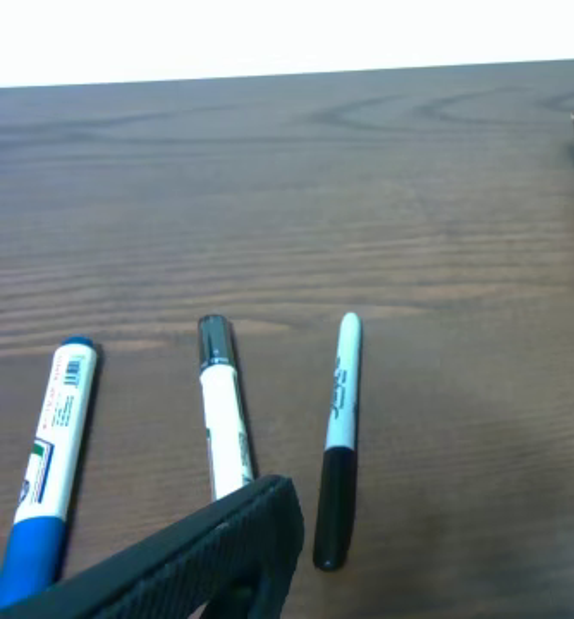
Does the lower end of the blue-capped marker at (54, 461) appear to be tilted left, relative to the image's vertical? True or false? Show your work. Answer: Ends: lower (26, 603); upper (76, 336)
Result: true
